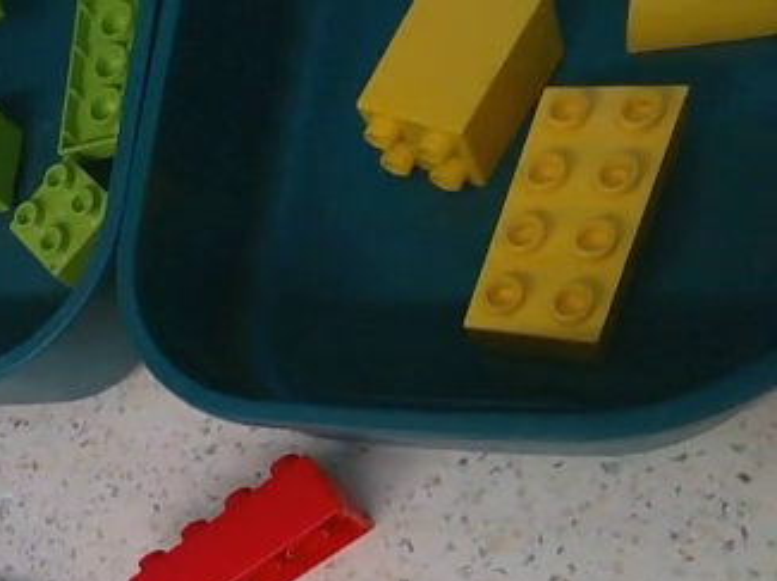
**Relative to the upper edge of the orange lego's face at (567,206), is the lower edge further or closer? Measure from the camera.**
Closer.

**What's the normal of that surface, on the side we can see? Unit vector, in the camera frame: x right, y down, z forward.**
x=-0.26, y=-0.36, z=-0.90

